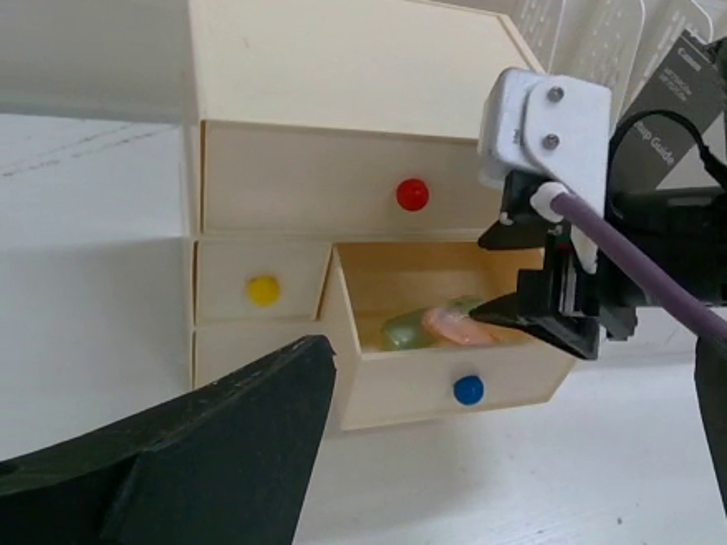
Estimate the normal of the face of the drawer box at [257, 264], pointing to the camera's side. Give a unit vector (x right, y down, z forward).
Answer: [0.21, 0.73, -0.66]
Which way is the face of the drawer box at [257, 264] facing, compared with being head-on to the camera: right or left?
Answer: right
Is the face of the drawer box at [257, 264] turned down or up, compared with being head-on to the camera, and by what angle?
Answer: down by 46°
